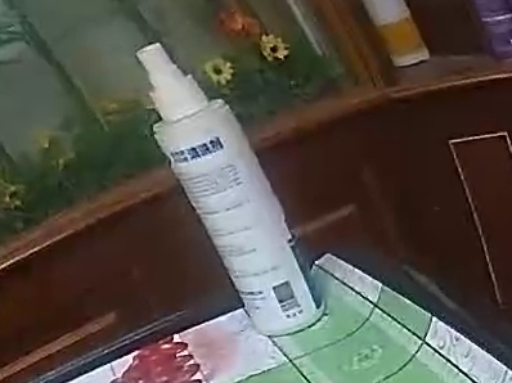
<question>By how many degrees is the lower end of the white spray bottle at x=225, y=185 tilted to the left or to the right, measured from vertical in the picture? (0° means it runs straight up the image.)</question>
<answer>To the right by 26 degrees</answer>
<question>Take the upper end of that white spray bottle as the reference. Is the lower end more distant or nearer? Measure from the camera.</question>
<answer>More distant</answer>
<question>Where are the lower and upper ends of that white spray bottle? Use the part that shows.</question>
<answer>x=290, y=332 and x=149, y=45</answer>
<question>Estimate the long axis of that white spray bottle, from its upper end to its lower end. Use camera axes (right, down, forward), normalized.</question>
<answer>x=0.37, y=0.91, z=0.17</answer>
